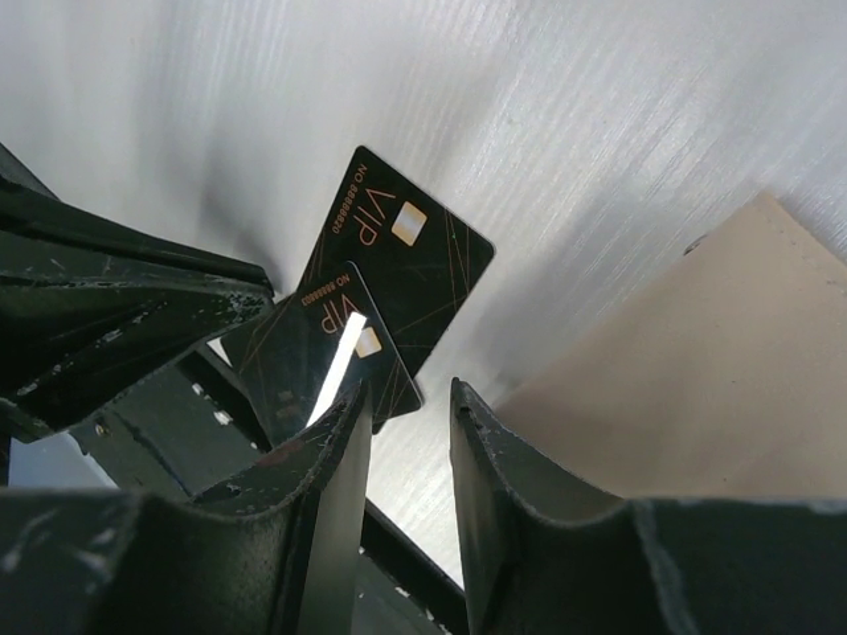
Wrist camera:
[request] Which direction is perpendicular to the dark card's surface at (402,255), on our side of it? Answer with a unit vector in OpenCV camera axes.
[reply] x=-0.51, y=0.28, z=-0.81
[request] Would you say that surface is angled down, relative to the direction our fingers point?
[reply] No
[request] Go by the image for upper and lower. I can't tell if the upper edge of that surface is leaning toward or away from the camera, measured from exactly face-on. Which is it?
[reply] Toward
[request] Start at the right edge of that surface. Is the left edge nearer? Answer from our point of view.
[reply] No
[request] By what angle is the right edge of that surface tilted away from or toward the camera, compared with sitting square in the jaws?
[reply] 32 degrees toward
